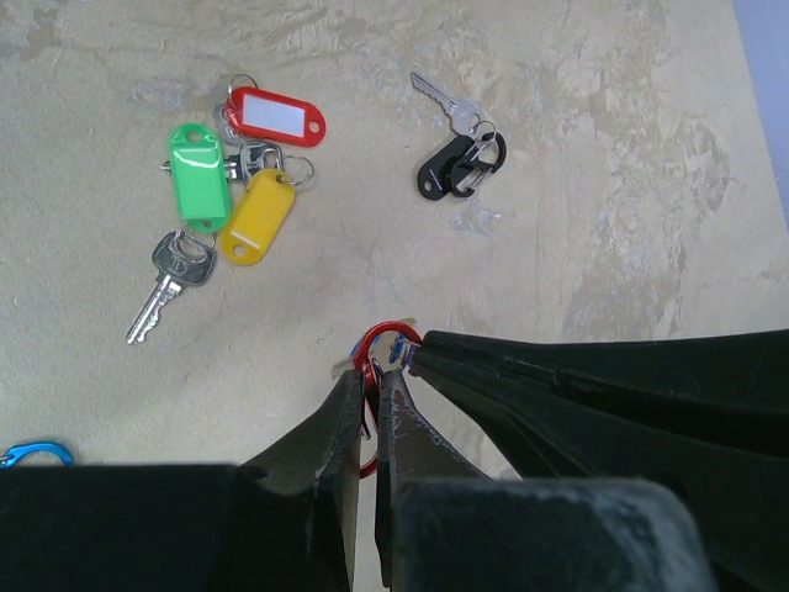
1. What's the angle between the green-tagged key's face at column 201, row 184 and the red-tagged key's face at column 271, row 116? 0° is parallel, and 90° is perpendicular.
7°
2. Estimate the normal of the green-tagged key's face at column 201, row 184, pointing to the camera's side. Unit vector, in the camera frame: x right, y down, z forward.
[0.42, -0.04, -0.91]
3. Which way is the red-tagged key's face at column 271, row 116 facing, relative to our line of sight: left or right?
right
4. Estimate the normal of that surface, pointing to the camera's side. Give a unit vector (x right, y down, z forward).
[0.51, 0.00, -0.86]
